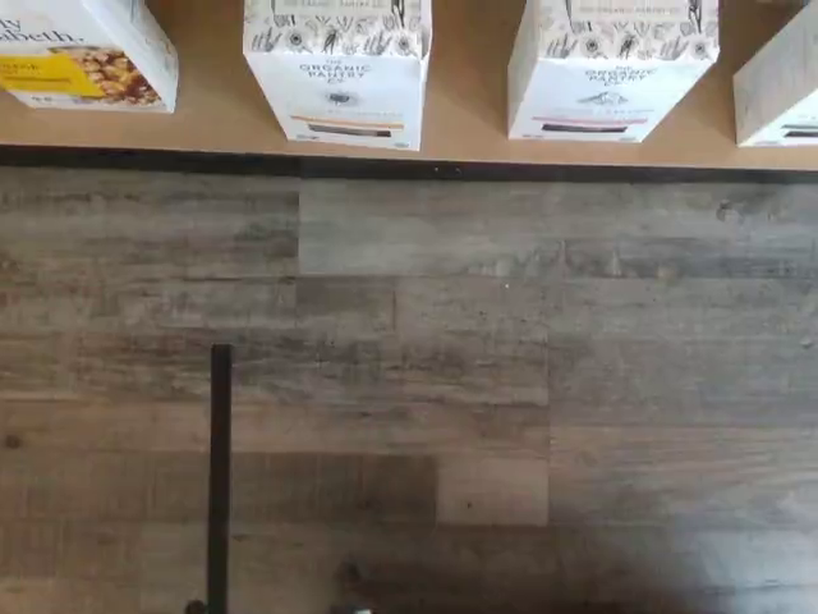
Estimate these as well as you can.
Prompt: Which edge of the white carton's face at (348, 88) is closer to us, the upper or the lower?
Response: Upper.

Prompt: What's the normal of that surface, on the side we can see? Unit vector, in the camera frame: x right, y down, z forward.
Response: x=-0.04, y=0.99, z=-0.13

